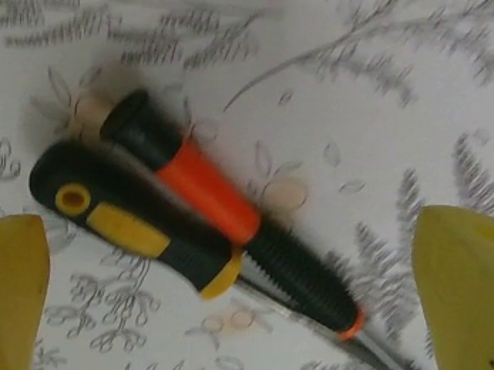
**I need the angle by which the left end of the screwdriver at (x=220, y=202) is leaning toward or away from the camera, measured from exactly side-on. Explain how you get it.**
Ends: left (x=96, y=86); right (x=359, y=331)
Axis, right to left (right, down, forward): [-0.63, -0.60, -0.49]
Result: 32 degrees toward the camera

